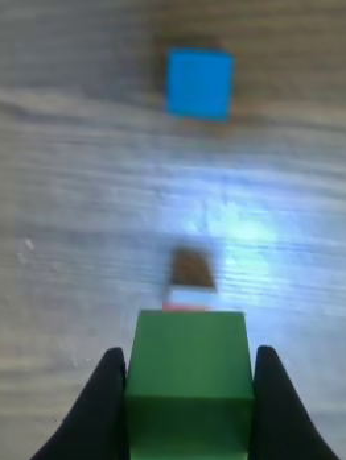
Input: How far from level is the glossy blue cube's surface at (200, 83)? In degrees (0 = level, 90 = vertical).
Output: 3 degrees
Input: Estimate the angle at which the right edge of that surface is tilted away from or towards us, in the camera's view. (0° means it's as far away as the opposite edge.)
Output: 8 degrees towards
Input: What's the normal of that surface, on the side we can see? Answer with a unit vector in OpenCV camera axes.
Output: x=-0.19, y=0.30, z=-0.94
